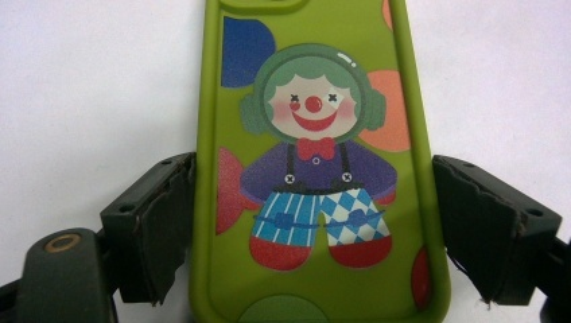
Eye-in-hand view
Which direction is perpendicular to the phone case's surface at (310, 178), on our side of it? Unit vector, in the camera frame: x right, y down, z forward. [0.00, -0.26, -0.96]
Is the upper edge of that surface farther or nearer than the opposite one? farther
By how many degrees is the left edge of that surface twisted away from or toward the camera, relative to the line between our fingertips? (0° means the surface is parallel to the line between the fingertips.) 0°
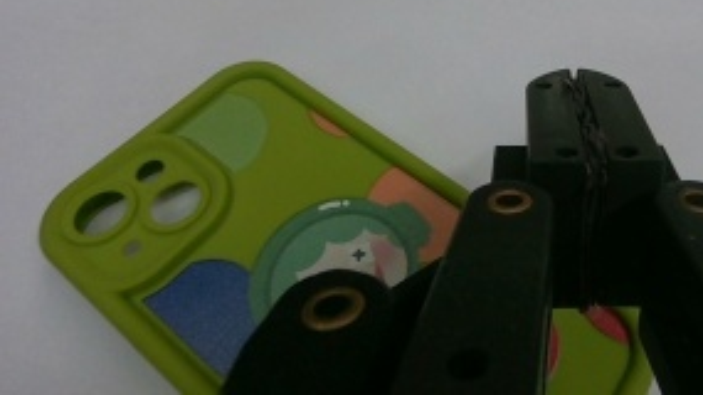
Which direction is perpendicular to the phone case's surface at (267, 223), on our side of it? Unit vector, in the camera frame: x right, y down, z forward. [-0.23, -0.42, -0.88]
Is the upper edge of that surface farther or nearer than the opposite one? farther
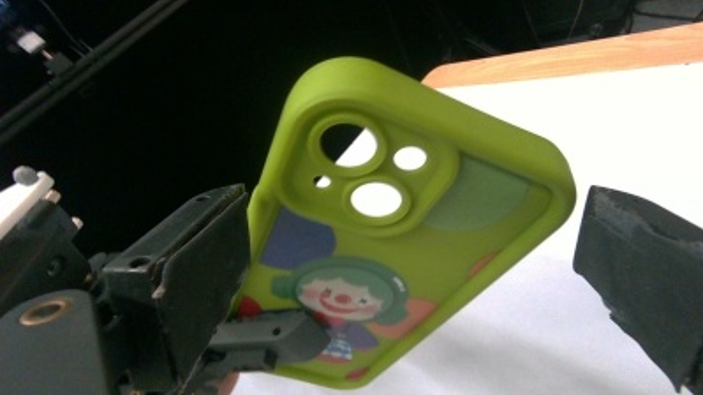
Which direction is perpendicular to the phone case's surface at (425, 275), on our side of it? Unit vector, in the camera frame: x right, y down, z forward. [-0.14, 0.64, -0.76]
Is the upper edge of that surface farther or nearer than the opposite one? nearer
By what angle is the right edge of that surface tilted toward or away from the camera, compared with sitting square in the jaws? 6° toward
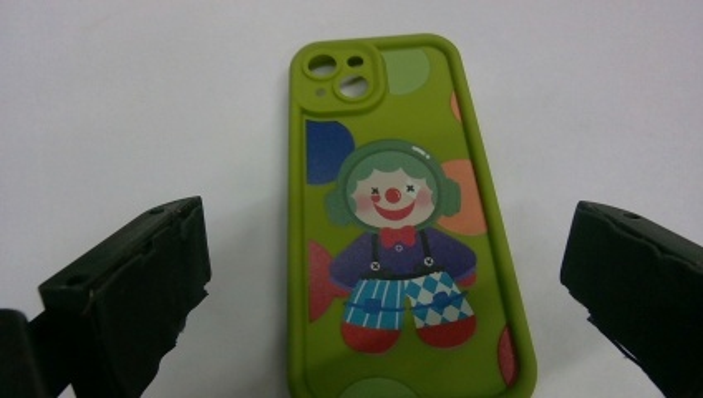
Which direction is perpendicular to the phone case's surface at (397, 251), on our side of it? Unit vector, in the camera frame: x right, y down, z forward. [-0.05, -0.39, -0.92]
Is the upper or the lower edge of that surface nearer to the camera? lower
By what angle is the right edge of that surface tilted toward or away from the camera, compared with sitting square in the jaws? 3° toward
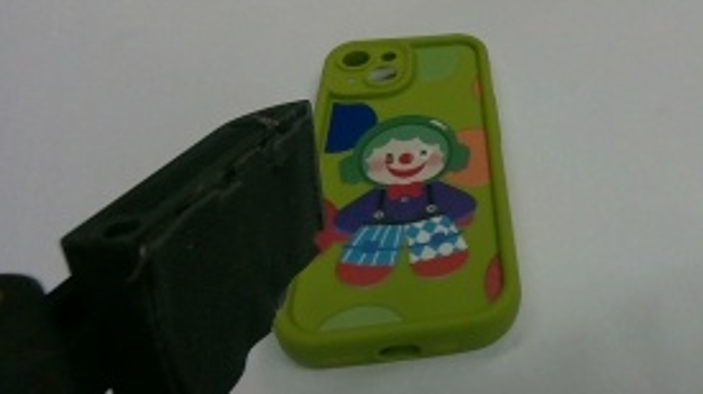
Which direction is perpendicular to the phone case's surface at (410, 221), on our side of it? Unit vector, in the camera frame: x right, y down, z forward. [-0.22, -0.62, -0.76]
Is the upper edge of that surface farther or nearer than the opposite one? farther
